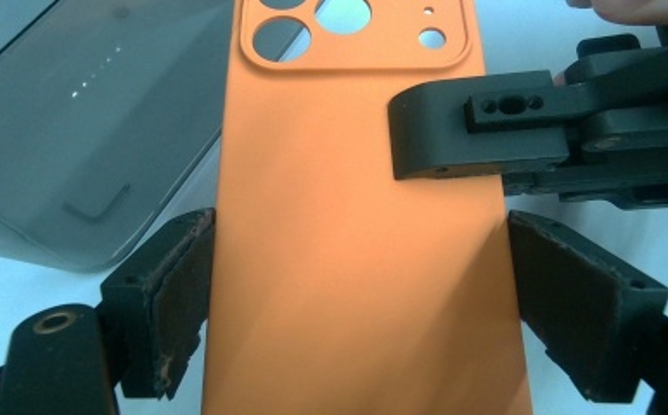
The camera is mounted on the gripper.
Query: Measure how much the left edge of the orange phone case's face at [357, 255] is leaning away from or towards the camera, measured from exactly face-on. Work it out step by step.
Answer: Normal (right, down, forward): x=0.01, y=-0.22, z=-0.98
Result: 4° towards the camera
